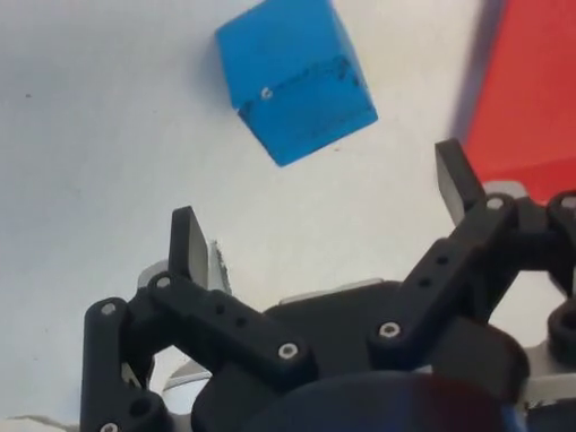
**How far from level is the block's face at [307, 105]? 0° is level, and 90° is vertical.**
1 deg.

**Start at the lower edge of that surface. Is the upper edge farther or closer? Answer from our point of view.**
Closer.

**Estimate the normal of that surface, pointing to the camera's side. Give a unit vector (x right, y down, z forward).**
(0.20, 0.78, -0.60)

